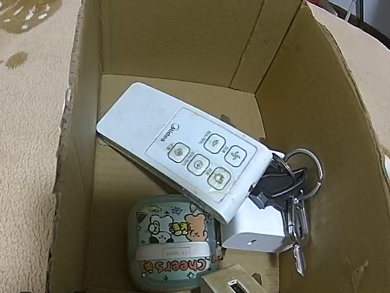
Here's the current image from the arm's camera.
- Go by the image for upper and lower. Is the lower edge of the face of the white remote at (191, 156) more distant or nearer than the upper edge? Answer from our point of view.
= nearer
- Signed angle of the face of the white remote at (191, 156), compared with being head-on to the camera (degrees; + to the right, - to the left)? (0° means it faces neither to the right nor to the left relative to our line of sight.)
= -9
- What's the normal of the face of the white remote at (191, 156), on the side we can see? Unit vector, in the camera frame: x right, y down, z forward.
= x=-0.13, y=-0.58, z=-0.80
